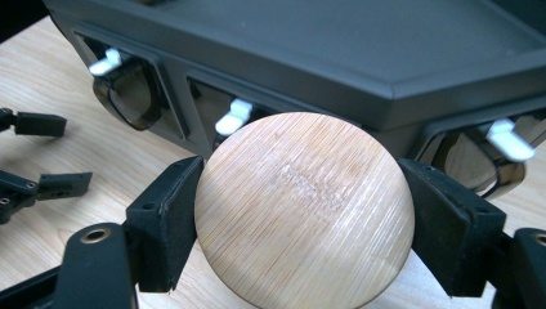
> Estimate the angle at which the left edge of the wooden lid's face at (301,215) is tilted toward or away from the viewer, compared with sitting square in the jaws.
2° away
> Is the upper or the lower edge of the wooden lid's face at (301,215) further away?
upper
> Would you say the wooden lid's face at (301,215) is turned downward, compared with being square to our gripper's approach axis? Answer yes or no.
no
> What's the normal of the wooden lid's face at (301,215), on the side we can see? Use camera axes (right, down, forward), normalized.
[-0.03, -0.39, -0.92]
